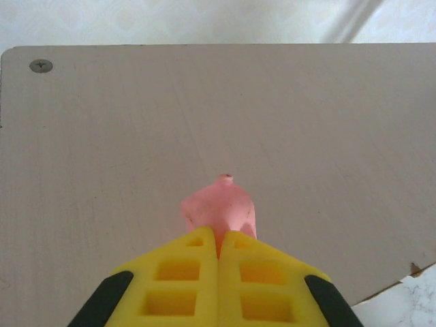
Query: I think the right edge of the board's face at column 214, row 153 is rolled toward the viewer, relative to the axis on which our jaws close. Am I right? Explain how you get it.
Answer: Normal (right, down, forward): x=0.24, y=-0.52, z=-0.82
Line between the fingertips: x=1.00, y=0.01, z=-0.01
Result: nope
